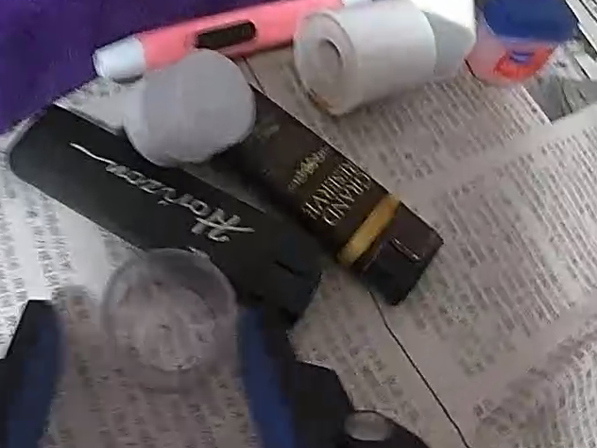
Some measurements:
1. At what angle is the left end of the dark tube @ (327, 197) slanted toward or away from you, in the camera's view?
away by 5 degrees
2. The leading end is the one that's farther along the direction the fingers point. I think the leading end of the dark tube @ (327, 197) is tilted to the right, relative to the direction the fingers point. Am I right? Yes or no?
no
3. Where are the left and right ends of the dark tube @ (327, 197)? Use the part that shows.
(232, 115) and (419, 282)
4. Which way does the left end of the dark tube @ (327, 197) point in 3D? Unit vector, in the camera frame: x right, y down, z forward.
(-0.74, -0.67, 0.08)
